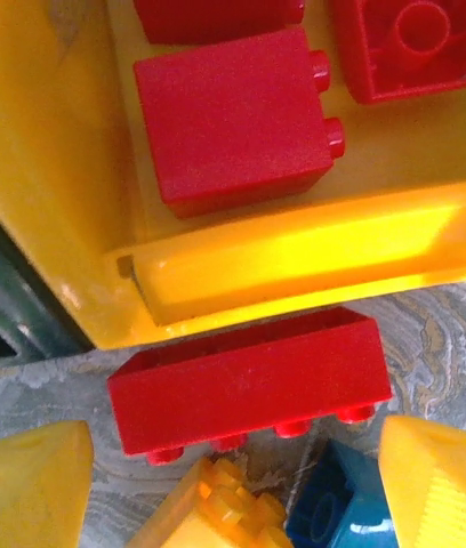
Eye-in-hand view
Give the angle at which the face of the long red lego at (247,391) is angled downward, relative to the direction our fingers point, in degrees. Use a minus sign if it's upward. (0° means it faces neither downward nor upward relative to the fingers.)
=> -24
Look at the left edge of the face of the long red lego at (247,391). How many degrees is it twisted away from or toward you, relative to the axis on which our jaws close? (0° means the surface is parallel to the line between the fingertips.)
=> Away by 2 deg.
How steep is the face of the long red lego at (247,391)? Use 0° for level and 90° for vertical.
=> 3 deg.
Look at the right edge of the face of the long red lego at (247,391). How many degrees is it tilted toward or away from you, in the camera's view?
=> 0 deg.
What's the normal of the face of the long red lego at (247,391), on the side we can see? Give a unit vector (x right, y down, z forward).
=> x=-0.04, y=0.03, z=-1.00
